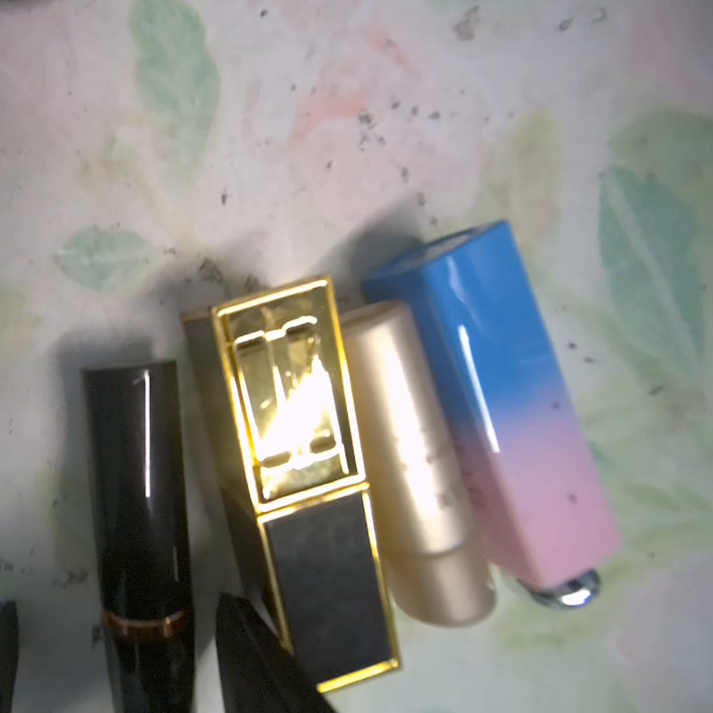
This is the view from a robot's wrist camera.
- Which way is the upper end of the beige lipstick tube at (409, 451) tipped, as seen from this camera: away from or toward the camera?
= Toward.
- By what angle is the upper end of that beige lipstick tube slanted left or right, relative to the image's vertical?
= Left by 14°.
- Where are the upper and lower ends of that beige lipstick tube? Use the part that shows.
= (372, 304) and (451, 626)
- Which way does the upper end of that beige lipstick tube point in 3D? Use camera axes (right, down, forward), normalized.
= x=-0.23, y=-0.94, z=-0.24
